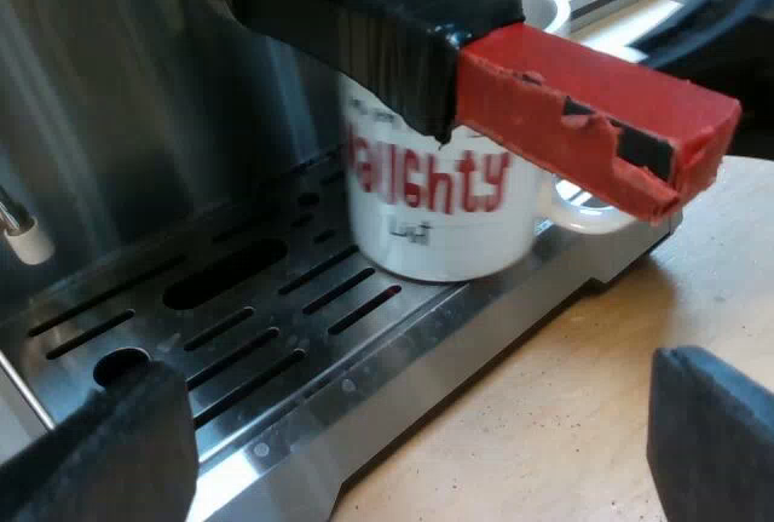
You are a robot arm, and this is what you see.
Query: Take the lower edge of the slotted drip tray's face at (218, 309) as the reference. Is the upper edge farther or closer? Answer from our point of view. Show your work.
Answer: Normal (right, down, forward): x=-0.01, y=-0.75, z=-0.66
Result: farther
